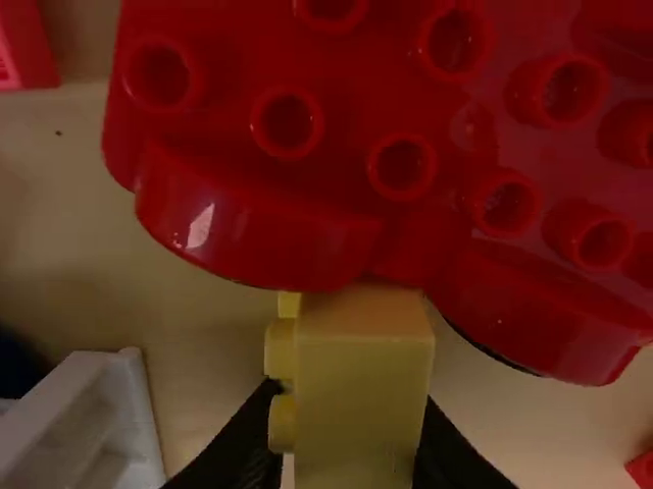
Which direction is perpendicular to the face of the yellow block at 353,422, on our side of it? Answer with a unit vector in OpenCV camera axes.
x=0.00, y=0.31, z=-0.95
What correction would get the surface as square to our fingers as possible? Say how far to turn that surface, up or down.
Turn it down by 8°
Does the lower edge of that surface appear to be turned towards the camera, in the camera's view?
No
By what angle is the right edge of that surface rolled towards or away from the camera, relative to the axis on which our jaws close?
Away from the camera by 1°
